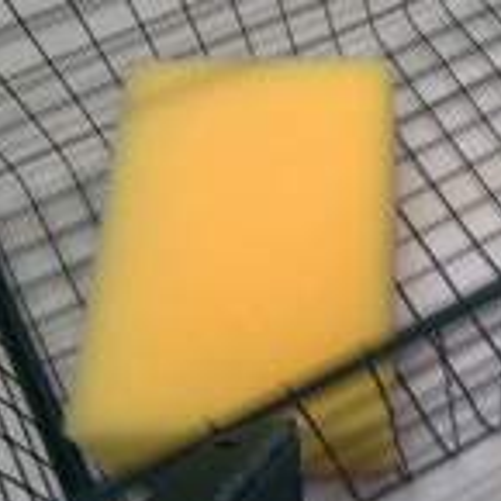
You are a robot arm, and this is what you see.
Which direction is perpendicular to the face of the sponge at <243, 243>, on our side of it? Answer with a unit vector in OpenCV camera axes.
(-0.27, -0.55, -0.79)
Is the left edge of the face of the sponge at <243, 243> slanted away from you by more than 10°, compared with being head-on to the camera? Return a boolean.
true
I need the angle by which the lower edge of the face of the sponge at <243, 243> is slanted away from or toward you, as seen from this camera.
toward by 36°
